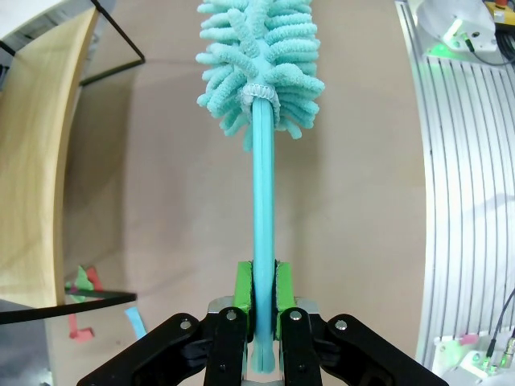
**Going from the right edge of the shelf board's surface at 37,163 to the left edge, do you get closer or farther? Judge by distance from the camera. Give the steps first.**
Normal (right, down, forward): [-0.16, -0.19, -0.97]
Result: farther

